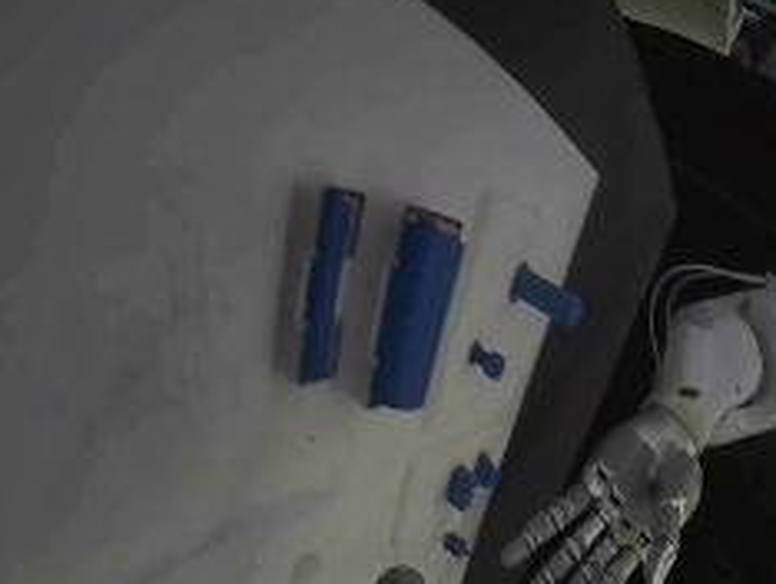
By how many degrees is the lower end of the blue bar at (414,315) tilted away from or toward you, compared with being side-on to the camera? Away by 12°
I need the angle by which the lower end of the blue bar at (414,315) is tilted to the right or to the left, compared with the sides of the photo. Left by 13°
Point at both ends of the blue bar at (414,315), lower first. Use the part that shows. (393,412) and (438,216)
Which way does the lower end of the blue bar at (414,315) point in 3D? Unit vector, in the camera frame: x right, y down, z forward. (-0.23, 0.96, 0.18)
